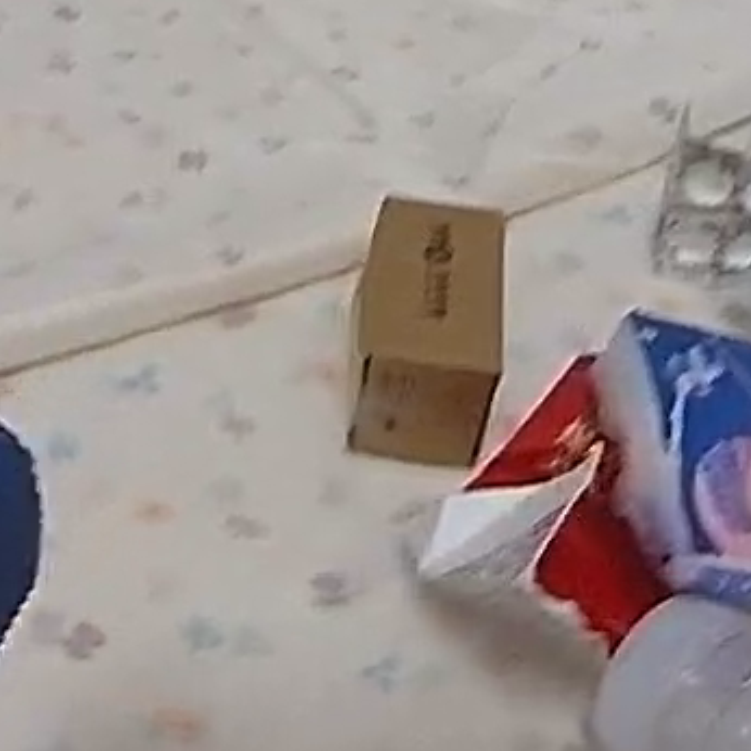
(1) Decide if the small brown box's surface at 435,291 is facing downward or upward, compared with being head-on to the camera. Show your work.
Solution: Normal (right, down, forward): [0.04, -0.64, -0.77]
Result: Upward.
